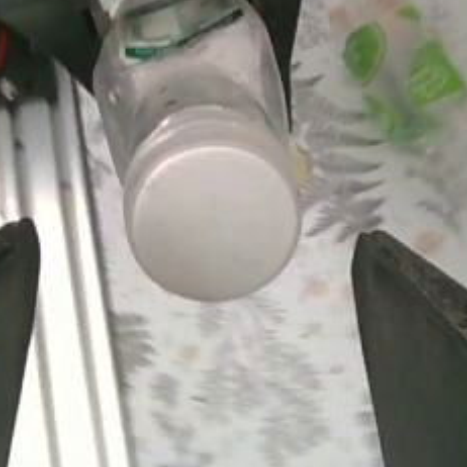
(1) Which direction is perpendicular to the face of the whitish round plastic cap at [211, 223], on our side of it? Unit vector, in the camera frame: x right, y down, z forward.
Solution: [0.11, 0.41, -0.90]
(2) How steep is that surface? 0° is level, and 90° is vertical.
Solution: 42°
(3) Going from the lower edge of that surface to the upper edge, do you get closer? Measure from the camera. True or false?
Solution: true
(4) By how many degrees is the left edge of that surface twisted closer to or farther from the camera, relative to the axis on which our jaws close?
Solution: closer to the camera by 5°
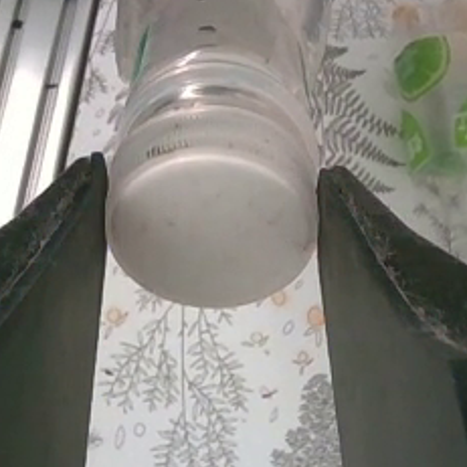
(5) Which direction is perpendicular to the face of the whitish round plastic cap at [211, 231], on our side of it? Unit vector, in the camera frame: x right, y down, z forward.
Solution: [0.06, 0.62, -0.78]
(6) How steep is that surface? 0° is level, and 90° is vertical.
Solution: 50°
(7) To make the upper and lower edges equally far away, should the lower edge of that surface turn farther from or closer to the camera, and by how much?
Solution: turn it closer to the camera by 38°
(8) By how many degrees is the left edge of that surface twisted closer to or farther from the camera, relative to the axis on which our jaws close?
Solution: closer to the camera by 3°
